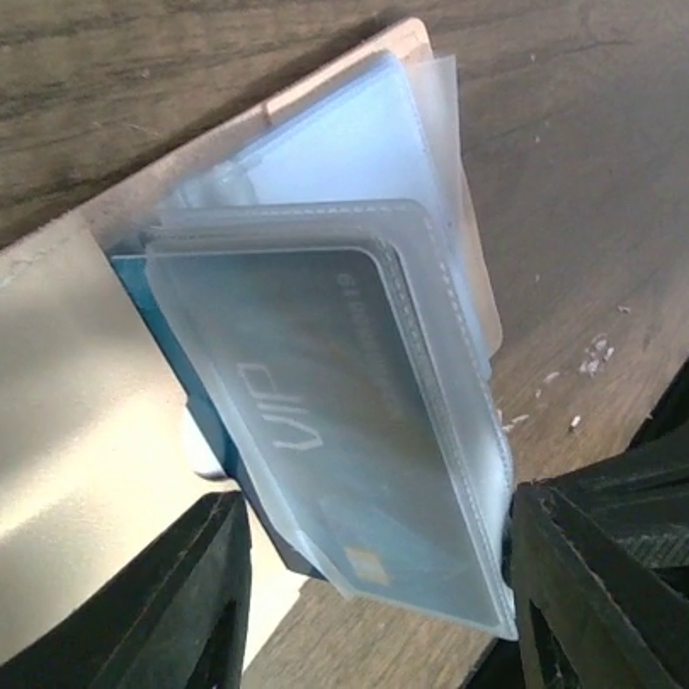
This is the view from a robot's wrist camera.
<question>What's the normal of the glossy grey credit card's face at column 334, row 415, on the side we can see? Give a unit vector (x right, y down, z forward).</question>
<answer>(-0.46, 0.62, -0.64)</answer>
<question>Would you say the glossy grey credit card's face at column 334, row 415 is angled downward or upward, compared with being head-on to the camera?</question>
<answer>down</answer>
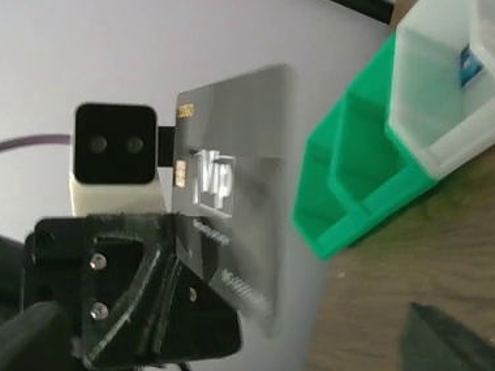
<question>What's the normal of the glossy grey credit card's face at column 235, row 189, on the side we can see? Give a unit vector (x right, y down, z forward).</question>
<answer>(-0.93, -0.04, -0.37)</answer>
